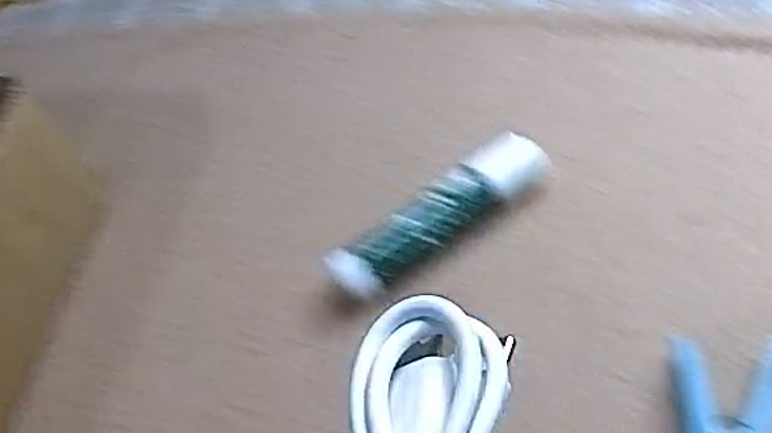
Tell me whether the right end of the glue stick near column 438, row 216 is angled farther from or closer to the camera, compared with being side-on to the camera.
farther
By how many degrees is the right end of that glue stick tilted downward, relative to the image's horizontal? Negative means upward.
-36
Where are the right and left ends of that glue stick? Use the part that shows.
column 537, row 143 and column 339, row 289
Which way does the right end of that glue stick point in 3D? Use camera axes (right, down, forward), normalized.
(0.80, -0.59, 0.11)
